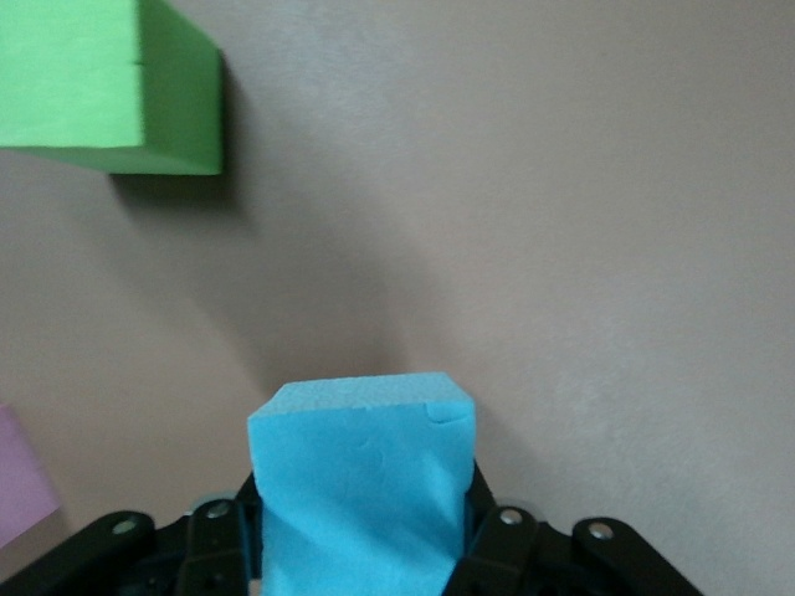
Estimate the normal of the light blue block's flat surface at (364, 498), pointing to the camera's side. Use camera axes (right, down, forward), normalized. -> x=0.04, y=0.00, z=-1.00
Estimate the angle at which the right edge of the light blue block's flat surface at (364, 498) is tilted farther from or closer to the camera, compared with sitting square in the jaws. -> 3° farther
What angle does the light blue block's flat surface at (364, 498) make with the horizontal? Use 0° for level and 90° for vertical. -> 9°
